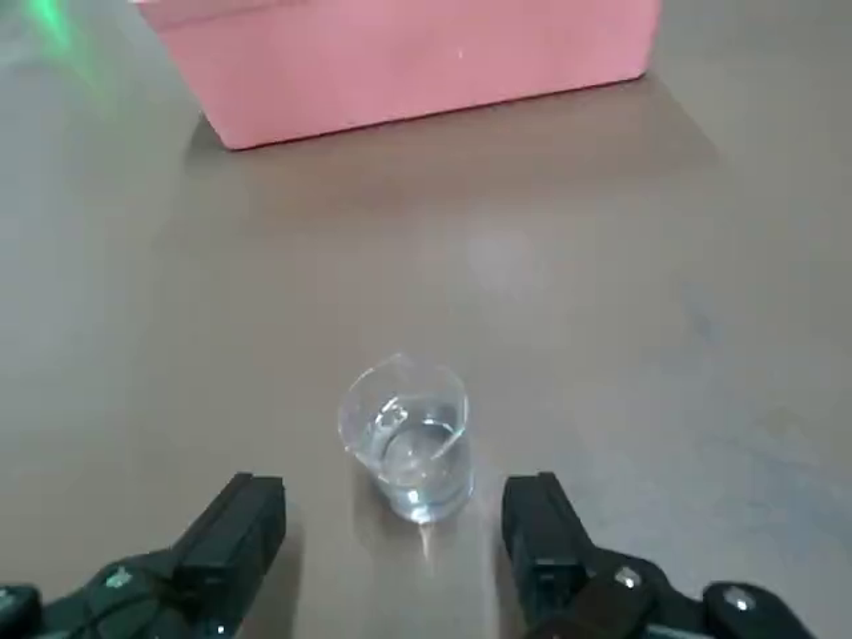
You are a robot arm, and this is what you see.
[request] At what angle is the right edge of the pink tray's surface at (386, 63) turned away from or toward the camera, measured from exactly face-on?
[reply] 1 degree away
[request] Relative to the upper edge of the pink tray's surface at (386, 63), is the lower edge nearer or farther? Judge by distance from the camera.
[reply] farther
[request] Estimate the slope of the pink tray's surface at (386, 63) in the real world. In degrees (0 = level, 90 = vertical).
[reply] 85 degrees
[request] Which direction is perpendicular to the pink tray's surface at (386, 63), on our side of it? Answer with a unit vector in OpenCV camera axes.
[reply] [0.07, 0.80, -0.59]
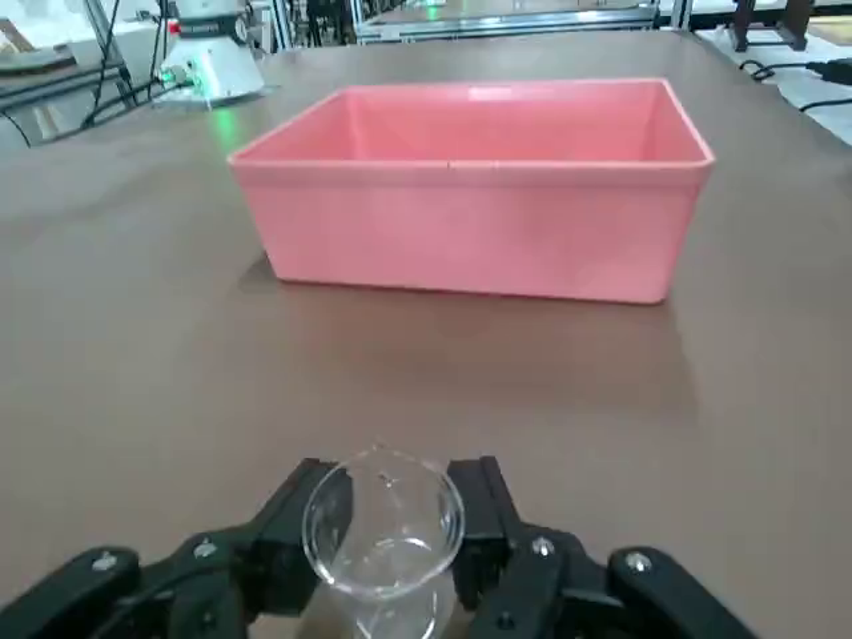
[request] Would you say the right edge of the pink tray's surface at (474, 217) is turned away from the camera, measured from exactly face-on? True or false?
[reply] false
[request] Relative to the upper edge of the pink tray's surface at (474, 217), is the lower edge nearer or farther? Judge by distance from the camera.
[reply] farther
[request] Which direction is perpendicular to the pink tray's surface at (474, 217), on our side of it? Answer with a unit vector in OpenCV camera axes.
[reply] [-0.23, 0.64, -0.73]
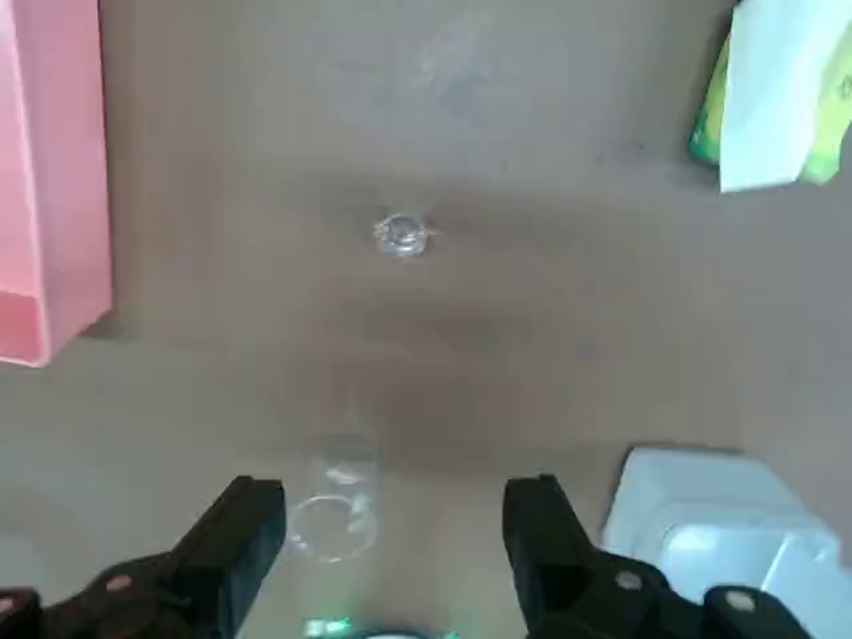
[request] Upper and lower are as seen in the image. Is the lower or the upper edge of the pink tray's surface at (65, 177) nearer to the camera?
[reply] upper
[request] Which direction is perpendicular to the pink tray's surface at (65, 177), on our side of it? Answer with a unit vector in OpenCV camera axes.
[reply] [0.98, 0.15, 0.12]
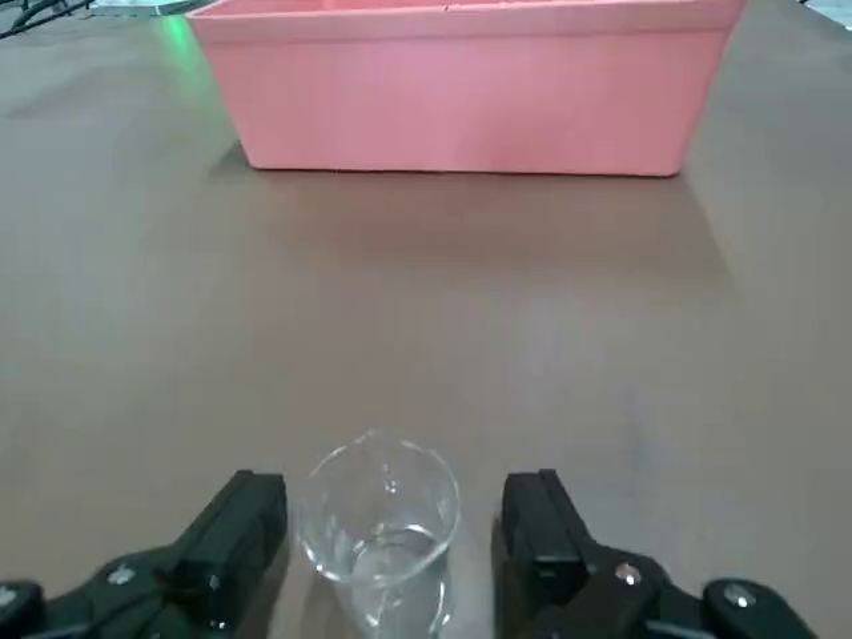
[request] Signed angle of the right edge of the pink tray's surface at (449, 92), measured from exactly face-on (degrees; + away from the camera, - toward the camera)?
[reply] -9
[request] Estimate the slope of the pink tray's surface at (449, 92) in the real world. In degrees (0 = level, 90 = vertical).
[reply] 85 degrees
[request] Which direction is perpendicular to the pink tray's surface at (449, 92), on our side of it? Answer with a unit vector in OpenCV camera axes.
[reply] [-0.17, 0.72, -0.67]
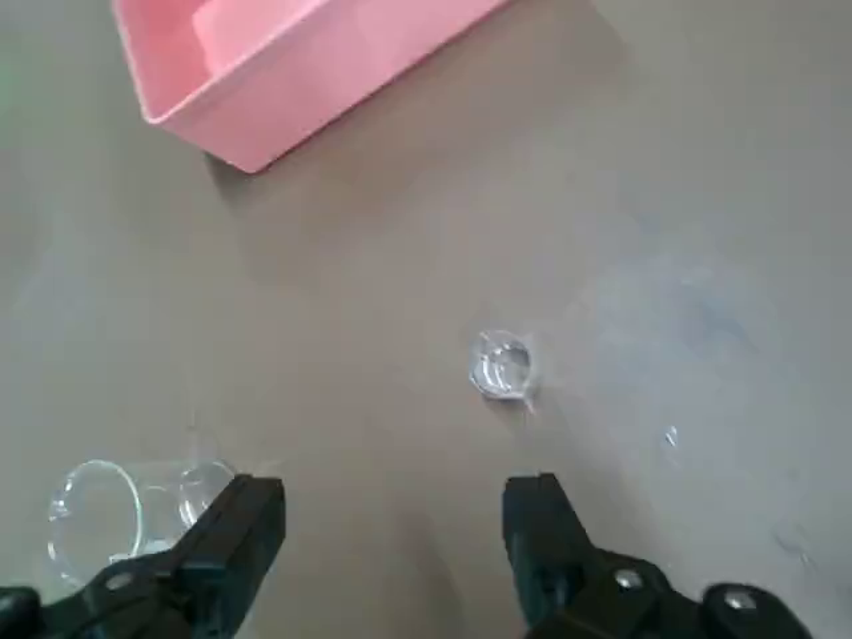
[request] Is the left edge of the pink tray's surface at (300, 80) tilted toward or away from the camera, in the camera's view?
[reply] toward
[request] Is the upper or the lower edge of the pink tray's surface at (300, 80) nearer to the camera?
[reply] upper
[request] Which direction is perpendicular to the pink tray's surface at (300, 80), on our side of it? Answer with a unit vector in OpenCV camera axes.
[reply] [0.42, 0.87, -0.25]
